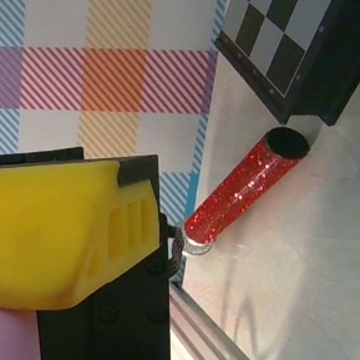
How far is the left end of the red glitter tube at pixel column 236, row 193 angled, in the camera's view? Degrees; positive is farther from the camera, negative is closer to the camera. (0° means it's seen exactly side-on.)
49

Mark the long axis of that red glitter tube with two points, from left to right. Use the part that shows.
column 181, row 247 and column 298, row 132

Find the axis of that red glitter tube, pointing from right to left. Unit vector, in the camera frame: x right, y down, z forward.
(-0.37, 0.53, 0.76)

